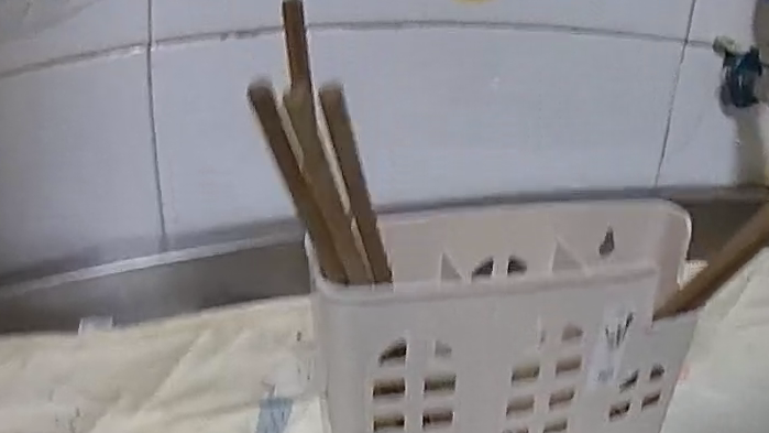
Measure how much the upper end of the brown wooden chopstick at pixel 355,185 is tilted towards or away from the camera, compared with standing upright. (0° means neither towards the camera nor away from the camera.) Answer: 23° towards.
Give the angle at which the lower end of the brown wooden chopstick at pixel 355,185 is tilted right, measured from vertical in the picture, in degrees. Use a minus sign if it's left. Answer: 15
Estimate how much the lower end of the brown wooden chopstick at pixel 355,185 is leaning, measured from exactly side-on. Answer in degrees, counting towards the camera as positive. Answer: -44
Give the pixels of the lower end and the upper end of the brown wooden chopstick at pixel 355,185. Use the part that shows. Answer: 384,285 and 329,84
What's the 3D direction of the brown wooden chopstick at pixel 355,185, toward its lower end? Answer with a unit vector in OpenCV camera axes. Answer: (0.17, 0.67, 0.72)
